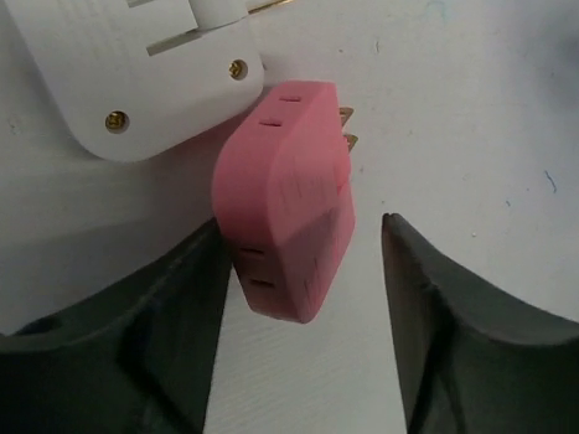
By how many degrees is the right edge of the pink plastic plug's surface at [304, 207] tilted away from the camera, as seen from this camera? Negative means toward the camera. 65
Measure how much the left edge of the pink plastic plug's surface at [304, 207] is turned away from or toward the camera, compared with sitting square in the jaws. toward the camera by 67°
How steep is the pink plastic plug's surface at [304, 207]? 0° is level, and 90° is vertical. 31°
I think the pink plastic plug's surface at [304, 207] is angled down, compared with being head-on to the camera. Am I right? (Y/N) Y
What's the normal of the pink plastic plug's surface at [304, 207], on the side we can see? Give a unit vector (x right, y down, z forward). [0.89, 0.12, -0.44]
